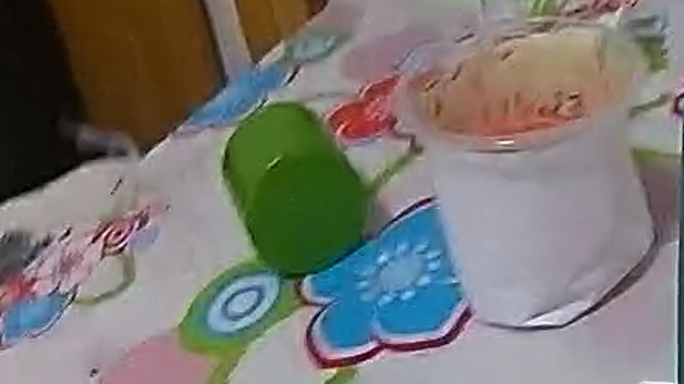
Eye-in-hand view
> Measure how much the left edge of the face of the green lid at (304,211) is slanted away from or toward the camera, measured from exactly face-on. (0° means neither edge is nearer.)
Toward by 15 degrees
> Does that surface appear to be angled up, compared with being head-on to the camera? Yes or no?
No
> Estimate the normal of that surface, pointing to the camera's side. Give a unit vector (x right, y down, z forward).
x=0.27, y=0.38, z=-0.89
